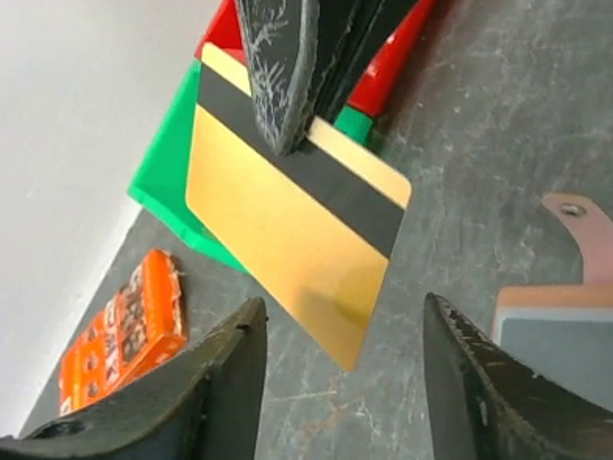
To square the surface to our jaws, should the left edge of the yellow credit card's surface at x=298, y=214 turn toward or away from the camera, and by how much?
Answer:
turn it 48° toward the camera
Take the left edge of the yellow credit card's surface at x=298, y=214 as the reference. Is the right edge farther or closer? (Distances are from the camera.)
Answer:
closer
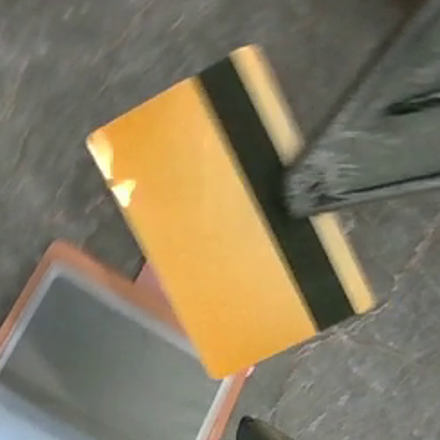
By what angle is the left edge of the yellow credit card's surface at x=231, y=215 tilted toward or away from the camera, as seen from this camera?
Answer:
6° toward
